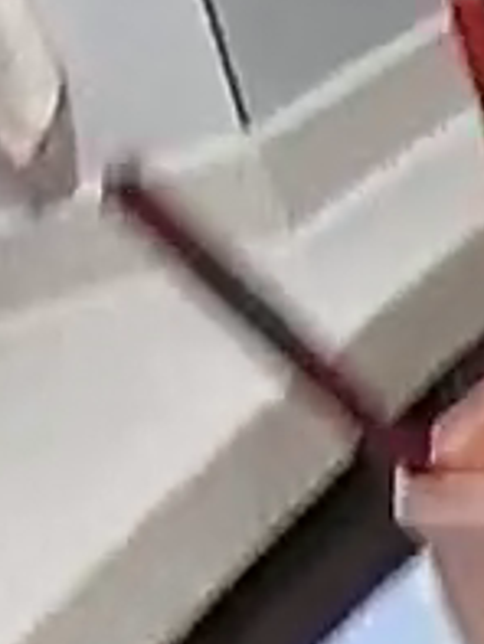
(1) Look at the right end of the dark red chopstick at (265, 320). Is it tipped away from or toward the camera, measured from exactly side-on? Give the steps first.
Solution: Ends: right (419, 465); left (113, 174)
Axis, left to right (right, down, forward): [0.72, 0.66, 0.19]
Result: away
